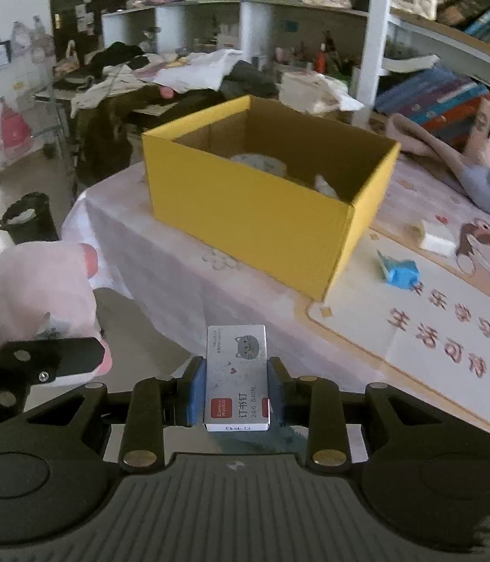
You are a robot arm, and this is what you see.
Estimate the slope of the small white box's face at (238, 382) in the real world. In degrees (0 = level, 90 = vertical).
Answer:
8°.
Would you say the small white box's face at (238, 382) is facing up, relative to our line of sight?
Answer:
Yes.
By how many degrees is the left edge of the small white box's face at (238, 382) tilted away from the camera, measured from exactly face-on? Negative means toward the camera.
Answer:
-1
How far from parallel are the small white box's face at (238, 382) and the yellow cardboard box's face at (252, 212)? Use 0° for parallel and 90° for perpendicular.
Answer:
84°.
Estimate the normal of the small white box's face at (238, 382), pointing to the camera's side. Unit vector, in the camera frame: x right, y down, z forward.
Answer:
(0.03, -0.77, -0.64)
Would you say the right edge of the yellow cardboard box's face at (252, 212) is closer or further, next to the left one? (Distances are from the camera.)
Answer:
Closer.
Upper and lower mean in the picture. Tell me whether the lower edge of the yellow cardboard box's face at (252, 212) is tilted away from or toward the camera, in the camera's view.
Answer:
Away from the camera.
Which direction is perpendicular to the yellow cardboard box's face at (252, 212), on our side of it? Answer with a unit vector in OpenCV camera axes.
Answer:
(-0.55, 0.60, -0.58)
